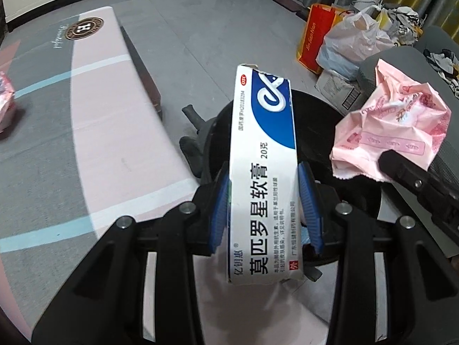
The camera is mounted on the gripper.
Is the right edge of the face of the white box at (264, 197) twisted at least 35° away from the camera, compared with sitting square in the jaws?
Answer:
No.
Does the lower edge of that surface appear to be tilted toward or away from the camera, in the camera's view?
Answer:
Toward the camera.
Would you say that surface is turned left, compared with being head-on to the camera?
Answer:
No.
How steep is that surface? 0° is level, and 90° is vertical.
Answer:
9°.
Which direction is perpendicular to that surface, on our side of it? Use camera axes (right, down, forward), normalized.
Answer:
x=0.20, y=-0.25, z=-0.95
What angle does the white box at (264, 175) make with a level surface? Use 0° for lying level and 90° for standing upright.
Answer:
8°.
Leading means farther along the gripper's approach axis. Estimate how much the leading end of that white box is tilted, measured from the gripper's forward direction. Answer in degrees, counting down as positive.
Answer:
-43
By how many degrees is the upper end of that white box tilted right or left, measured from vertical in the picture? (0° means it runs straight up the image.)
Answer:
Left by 1°.
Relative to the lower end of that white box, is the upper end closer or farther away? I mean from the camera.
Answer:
Farther away.
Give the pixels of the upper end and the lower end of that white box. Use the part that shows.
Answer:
(262, 65) and (267, 284)
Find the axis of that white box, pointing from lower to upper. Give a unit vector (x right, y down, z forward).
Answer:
x=0.04, y=-0.96, z=0.27
